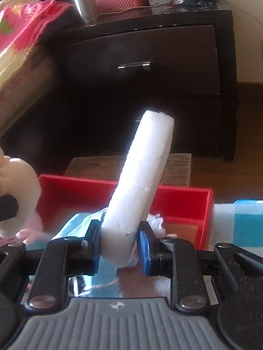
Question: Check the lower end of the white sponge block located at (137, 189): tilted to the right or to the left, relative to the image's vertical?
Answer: To the left

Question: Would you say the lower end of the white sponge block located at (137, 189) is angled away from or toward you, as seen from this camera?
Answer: Toward me

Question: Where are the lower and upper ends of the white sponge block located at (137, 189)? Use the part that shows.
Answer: (109, 263) and (163, 114)

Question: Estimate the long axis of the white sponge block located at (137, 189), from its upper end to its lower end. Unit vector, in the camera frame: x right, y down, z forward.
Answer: x=-0.33, y=0.91, z=-0.24

